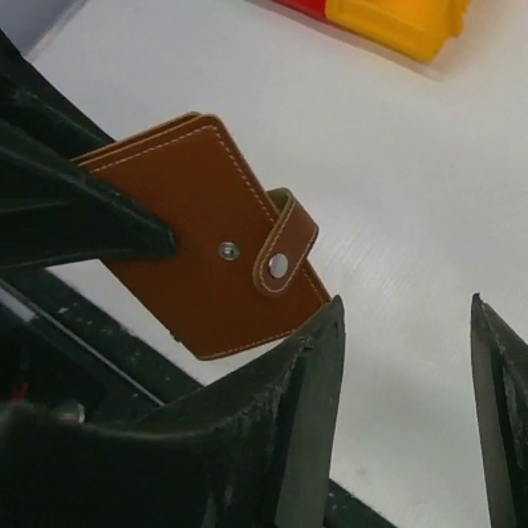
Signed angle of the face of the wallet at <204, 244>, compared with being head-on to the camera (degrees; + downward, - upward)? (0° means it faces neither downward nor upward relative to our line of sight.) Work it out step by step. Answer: Normal (right, down, forward): [-0.18, 0.58, -0.80]
Result: 34
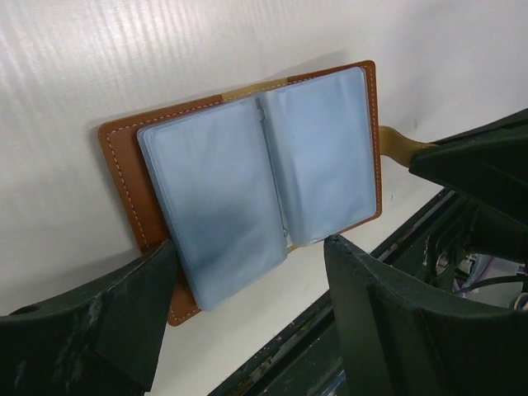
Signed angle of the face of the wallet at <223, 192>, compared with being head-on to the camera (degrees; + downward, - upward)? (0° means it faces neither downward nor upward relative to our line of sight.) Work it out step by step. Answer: Normal (right, down, forward): [0.60, 0.18, -0.78]
Result: 11
